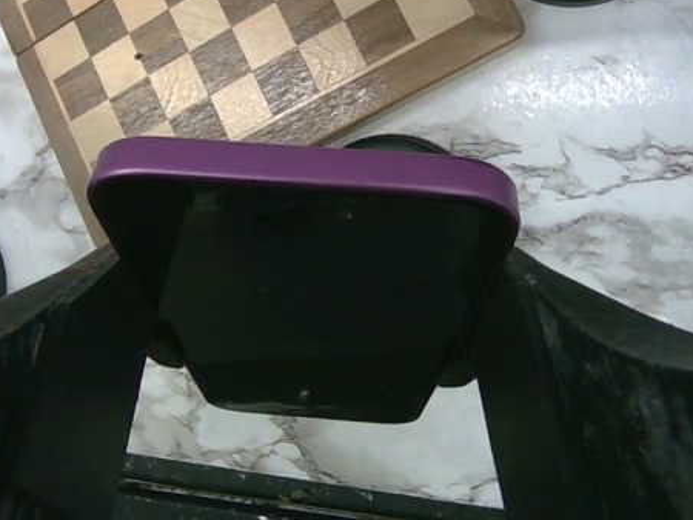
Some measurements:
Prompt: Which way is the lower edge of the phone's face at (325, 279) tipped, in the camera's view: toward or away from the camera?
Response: away

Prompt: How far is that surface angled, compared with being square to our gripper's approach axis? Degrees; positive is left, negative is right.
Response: 5

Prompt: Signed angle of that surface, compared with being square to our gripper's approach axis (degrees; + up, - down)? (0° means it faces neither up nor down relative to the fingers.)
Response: -1

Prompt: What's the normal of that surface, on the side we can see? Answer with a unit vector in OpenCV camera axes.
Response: [-0.07, 0.87, -0.48]

